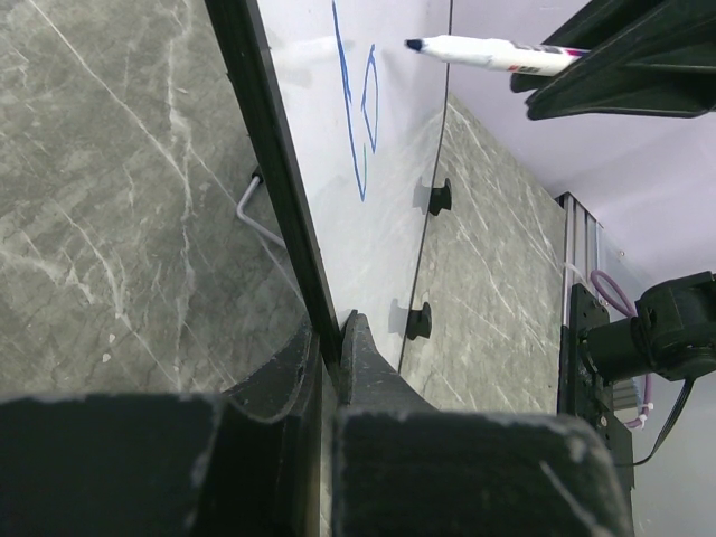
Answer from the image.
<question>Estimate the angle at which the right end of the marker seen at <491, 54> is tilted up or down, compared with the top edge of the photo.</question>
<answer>down by 7 degrees</answer>
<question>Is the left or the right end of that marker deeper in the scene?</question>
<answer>the right end</answer>
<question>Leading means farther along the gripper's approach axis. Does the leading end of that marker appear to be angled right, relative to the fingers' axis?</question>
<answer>yes</answer>
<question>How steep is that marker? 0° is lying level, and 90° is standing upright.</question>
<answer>16 degrees</answer>
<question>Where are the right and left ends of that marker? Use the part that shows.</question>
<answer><583, 66> and <405, 42></answer>
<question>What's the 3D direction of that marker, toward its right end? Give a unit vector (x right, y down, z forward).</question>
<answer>[0.91, -0.10, 0.40]</answer>
